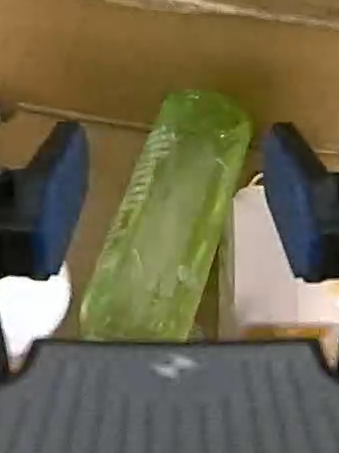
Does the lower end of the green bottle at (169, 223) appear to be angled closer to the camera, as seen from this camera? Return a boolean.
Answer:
true
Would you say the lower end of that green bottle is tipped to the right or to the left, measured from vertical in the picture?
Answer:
left
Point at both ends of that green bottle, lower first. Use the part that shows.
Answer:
(123, 354) and (214, 91)
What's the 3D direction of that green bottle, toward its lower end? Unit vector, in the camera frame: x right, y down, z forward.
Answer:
[-0.30, 0.89, -0.35]
